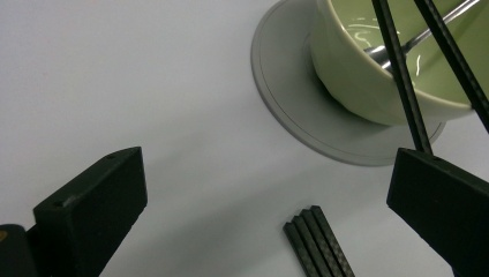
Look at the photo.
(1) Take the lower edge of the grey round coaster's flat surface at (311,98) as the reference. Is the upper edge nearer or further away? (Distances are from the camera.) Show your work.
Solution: Normal (right, down, forward): (0.13, -0.35, -0.93)
Result: further away
